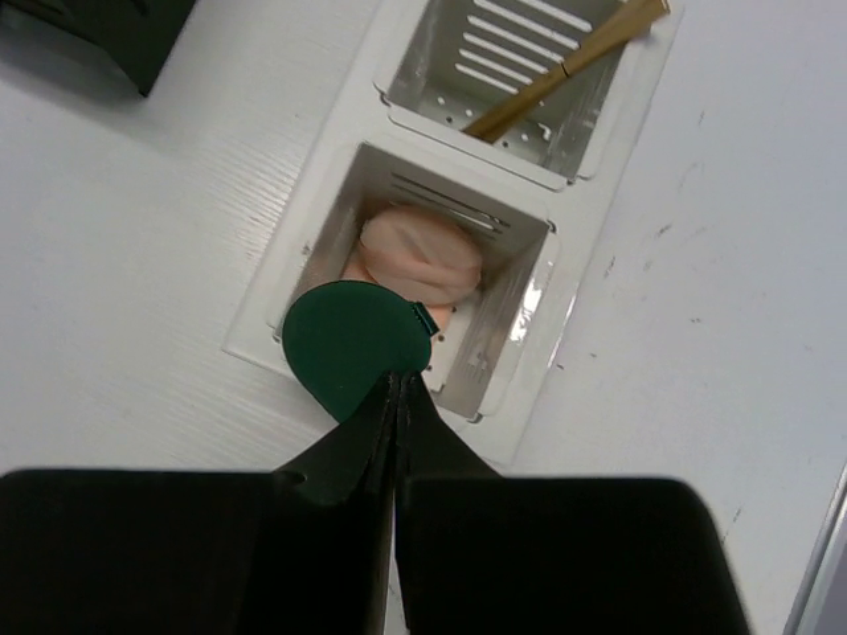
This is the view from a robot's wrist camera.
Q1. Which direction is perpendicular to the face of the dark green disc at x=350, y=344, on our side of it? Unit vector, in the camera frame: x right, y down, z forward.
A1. [-0.18, 0.28, -0.94]

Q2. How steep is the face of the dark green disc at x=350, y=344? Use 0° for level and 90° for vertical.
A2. 26 degrees

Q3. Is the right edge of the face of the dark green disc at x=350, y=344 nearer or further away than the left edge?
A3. nearer

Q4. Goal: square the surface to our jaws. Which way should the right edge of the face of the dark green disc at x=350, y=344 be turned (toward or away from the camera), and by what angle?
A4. turn it 10 degrees away from the camera

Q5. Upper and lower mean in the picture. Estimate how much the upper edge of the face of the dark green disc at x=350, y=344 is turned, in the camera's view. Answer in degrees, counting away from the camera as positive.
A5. -20

